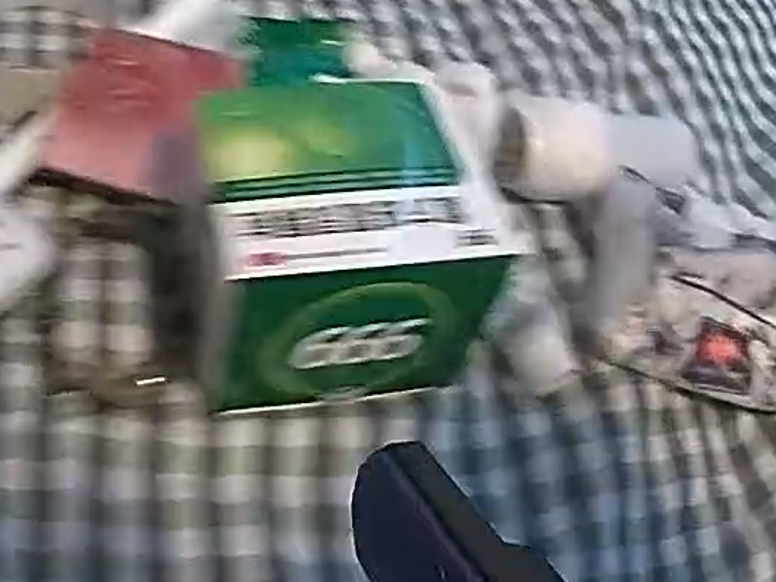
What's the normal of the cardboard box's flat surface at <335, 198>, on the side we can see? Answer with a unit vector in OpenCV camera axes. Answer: (0.24, -0.57, -0.79)
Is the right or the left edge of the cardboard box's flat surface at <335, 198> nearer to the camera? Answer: Left.
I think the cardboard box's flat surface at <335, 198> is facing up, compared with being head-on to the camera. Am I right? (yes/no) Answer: Yes.
